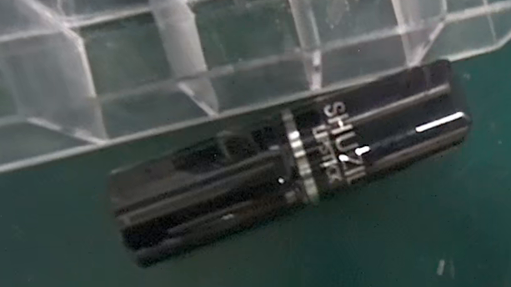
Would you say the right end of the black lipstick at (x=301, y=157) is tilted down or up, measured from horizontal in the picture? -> up
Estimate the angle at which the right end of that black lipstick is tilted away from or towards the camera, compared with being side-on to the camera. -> towards by 1°
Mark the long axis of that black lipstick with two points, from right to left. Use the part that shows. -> (x=464, y=96) and (x=116, y=225)
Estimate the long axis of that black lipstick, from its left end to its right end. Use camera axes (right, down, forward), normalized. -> (0.94, -0.34, -0.08)
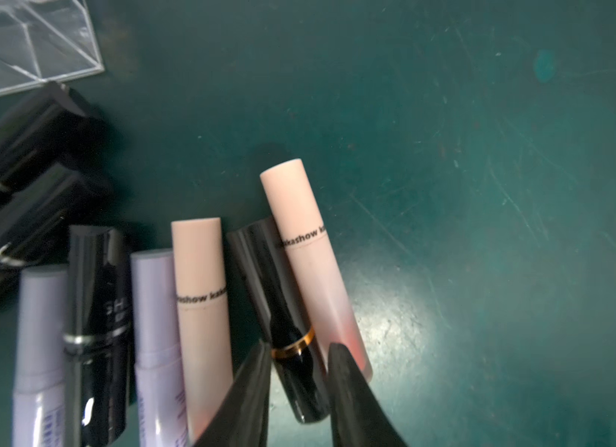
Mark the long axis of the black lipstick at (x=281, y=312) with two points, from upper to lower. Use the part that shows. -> (x=250, y=224) and (x=319, y=420)
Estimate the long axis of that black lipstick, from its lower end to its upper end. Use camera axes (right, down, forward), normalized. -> (-0.36, -0.93, 0.02)
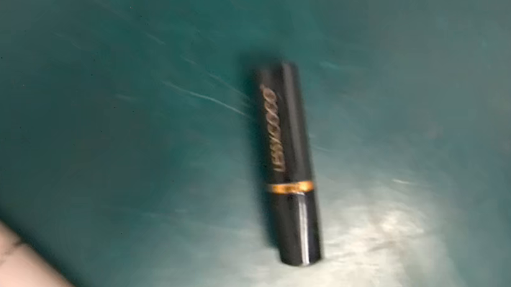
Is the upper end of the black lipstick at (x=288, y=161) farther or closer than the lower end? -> closer
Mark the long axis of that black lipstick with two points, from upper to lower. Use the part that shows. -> (x=276, y=62) and (x=302, y=265)
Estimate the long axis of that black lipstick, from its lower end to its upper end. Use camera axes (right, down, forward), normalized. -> (-0.13, -0.99, -0.09)
